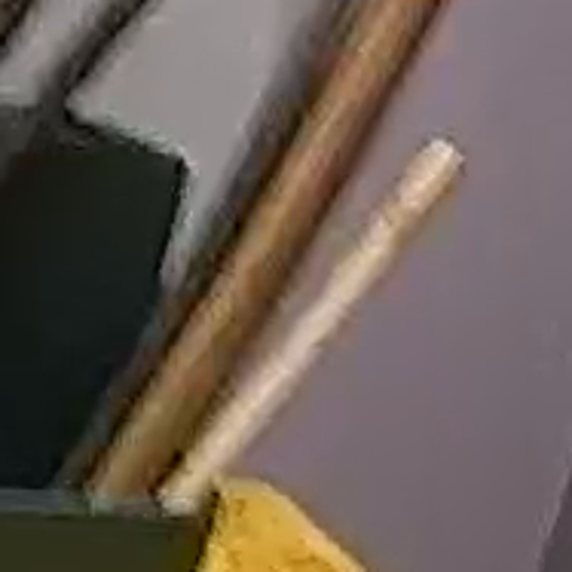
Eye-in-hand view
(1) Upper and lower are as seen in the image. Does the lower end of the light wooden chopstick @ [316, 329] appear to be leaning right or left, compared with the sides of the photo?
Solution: left
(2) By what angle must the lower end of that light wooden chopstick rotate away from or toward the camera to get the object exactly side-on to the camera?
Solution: turn it away from the camera by 13°
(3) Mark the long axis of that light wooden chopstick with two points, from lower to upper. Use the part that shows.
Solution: [170, 510] and [453, 144]
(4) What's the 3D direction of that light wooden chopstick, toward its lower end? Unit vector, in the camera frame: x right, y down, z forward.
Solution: [-0.64, 0.73, -0.23]
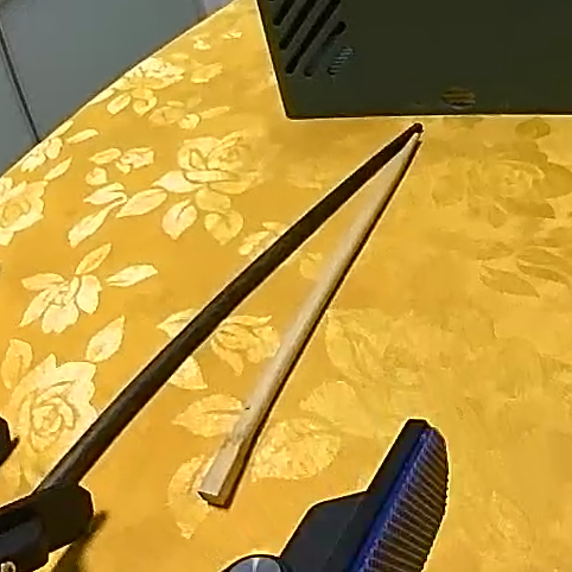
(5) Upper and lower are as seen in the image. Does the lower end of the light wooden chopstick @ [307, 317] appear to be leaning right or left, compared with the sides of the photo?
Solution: left
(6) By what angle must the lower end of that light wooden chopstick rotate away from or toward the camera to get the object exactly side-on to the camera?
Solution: turn it away from the camera by 43°
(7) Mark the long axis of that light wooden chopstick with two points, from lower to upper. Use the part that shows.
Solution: [210, 503] and [417, 137]
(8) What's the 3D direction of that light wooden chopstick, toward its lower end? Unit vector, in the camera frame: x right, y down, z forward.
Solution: [-0.42, 0.63, -0.65]
